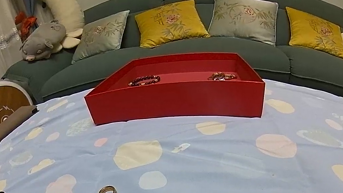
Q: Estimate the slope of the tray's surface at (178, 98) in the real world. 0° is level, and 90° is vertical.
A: 89°
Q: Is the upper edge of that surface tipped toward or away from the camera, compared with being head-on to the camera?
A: toward
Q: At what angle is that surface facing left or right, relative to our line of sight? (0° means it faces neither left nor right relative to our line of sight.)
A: 7° left
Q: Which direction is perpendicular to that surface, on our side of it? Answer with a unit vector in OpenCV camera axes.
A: (-0.14, 0.39, -0.91)
